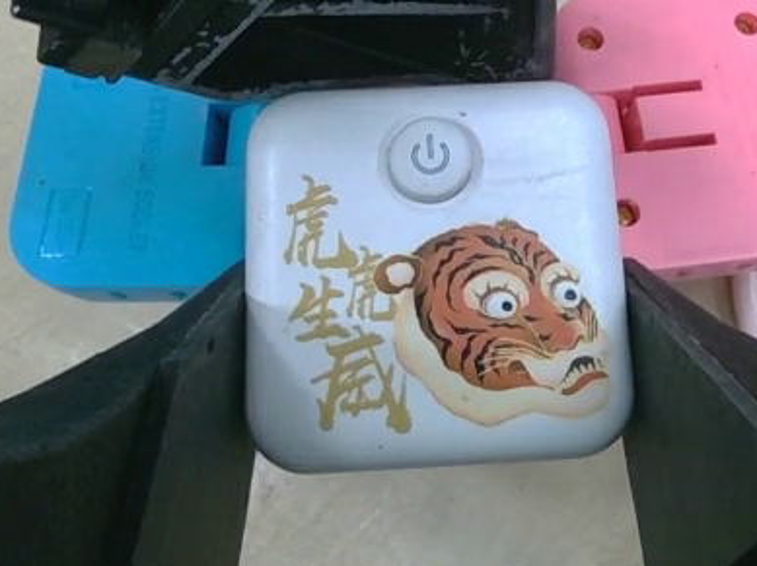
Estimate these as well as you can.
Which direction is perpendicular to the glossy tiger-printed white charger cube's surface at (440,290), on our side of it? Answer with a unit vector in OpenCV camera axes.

x=-0.02, y=-0.04, z=-1.00

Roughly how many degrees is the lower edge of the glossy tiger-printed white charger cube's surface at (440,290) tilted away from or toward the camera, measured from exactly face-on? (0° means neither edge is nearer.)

2 degrees toward the camera

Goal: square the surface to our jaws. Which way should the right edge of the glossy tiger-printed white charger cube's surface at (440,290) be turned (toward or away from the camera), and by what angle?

turn it 4 degrees toward the camera

